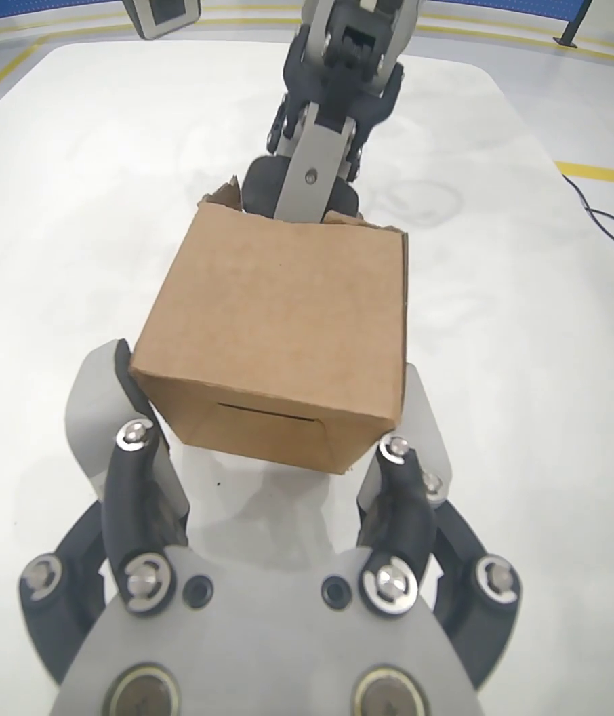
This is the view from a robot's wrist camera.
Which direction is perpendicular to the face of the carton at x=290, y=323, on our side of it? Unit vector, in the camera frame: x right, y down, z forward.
(0.13, -0.49, -0.86)

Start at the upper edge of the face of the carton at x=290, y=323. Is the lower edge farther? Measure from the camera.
Nope

